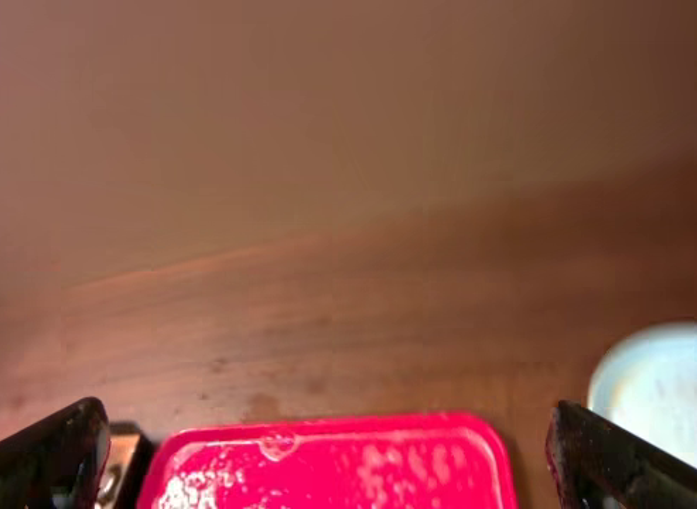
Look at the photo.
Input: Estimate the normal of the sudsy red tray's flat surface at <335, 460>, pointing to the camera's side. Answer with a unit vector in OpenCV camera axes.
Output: (-0.29, -0.66, -0.70)
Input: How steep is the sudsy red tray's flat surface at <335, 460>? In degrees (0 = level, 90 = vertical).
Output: 1 degree
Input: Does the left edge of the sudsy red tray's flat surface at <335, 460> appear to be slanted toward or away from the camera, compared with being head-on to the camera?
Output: away from the camera
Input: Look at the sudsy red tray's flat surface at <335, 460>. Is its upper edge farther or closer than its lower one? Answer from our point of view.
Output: farther
